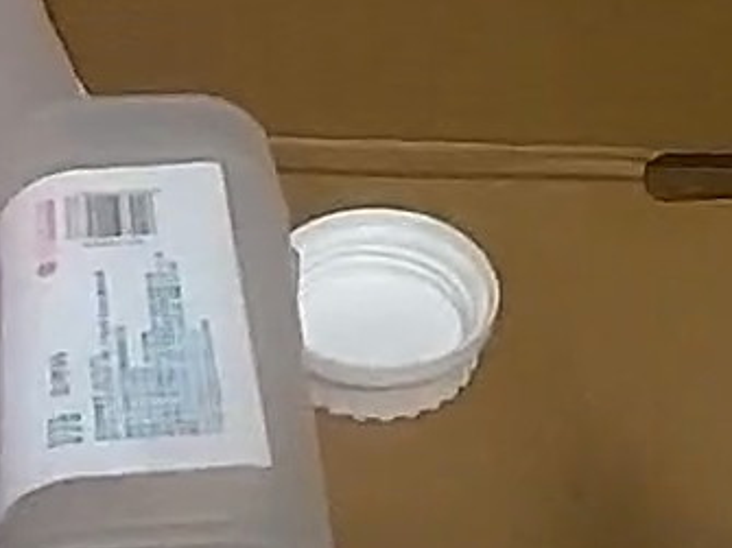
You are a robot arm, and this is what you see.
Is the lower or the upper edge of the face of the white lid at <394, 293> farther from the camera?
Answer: upper
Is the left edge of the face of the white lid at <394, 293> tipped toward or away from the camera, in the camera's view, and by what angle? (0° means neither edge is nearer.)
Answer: toward by 5°
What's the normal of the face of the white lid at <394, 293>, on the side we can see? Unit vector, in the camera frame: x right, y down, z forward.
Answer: x=0.05, y=-0.64, z=-0.76
